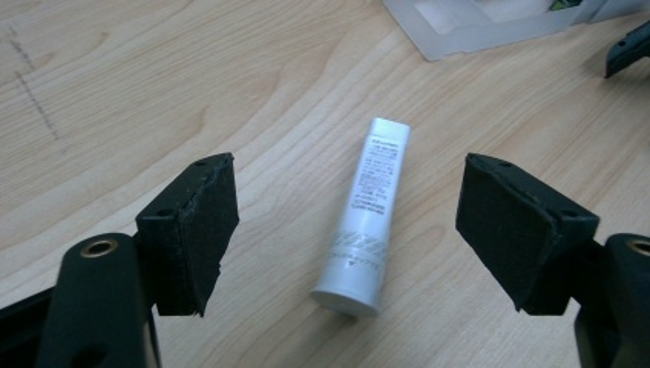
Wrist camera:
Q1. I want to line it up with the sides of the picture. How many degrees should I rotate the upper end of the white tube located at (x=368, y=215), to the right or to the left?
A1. turn it left by 15 deg

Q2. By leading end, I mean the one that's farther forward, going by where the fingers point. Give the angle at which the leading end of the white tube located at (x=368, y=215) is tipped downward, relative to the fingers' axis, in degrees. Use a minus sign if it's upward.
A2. -37

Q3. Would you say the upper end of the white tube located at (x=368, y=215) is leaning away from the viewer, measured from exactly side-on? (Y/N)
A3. Y

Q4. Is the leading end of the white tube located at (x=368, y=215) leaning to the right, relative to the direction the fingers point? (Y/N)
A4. Y

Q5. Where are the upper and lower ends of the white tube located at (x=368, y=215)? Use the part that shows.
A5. (x=392, y=120) and (x=342, y=312)

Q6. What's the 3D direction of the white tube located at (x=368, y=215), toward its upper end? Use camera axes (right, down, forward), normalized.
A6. (0.29, -0.78, 0.55)

